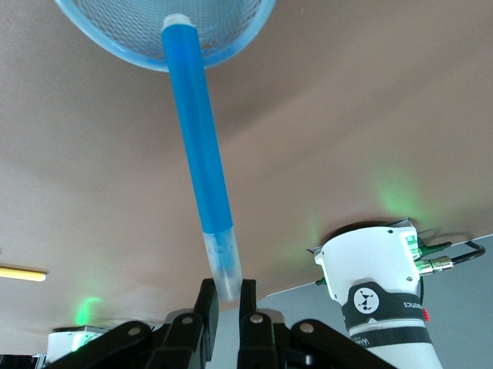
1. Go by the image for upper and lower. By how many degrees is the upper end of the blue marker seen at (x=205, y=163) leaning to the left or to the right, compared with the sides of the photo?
left by 11°
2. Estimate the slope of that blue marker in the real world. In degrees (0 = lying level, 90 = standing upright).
39°
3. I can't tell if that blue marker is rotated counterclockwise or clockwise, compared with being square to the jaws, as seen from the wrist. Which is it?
CCW
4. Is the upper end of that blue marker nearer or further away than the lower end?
nearer
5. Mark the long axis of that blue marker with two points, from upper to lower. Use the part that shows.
(x=176, y=14) and (x=233, y=300)
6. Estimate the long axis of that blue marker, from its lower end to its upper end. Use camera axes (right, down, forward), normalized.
x=-0.16, y=-0.95, z=-0.26
